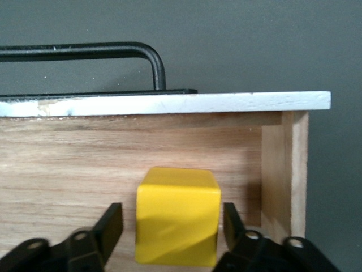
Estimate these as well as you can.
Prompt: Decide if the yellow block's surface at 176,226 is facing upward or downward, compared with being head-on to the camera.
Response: downward

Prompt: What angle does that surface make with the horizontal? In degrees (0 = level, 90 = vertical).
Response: 2°

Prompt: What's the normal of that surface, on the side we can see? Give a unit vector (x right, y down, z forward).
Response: (0.00, 0.12, -0.99)

